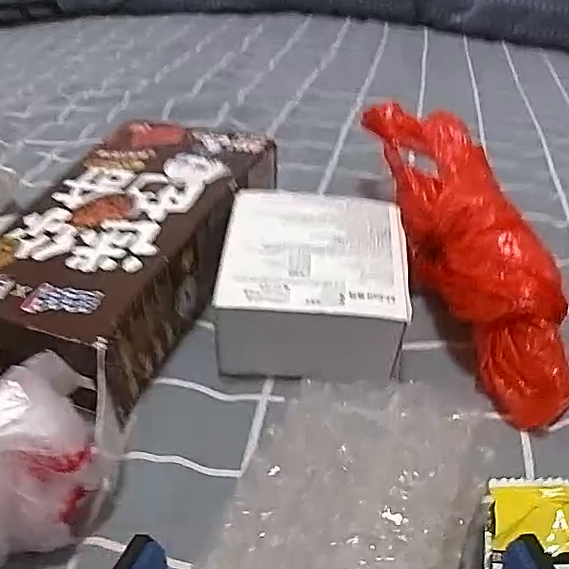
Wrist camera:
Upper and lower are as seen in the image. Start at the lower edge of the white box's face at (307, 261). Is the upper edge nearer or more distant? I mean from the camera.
More distant.
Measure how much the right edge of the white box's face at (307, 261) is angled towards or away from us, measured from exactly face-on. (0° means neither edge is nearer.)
Away by 5°.
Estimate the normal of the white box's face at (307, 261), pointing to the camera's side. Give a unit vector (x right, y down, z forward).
x=0.03, y=-0.70, z=-0.71
